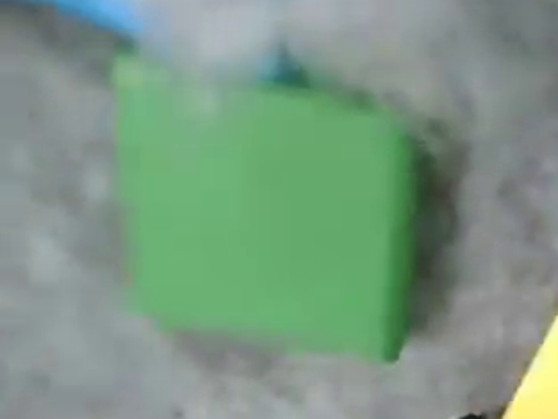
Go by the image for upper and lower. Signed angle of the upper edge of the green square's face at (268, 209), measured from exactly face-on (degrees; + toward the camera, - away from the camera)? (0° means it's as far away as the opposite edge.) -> 21
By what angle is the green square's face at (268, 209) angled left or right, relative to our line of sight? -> 22 degrees left
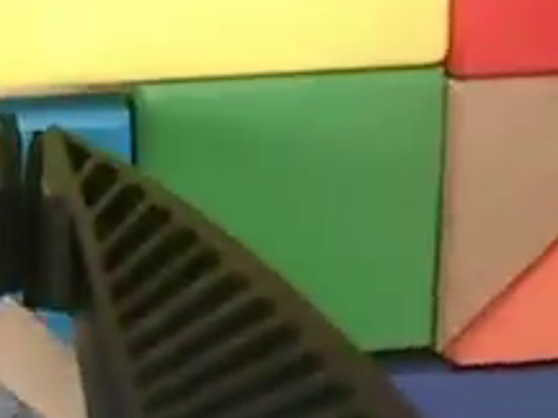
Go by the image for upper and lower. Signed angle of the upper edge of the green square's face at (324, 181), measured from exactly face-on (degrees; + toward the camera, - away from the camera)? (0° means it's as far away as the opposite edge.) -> 22
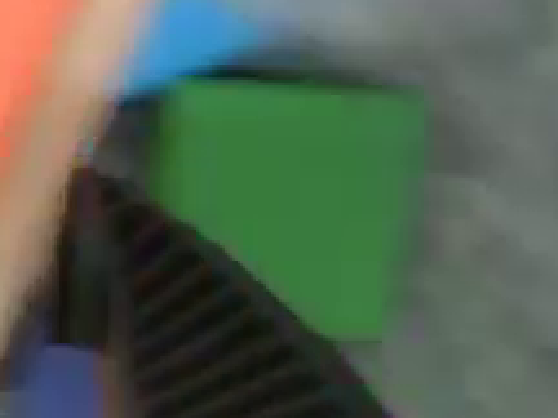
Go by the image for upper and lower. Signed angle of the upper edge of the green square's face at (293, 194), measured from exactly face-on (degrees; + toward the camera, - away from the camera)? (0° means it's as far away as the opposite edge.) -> 13
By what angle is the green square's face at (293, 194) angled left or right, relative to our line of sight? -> 20 degrees right
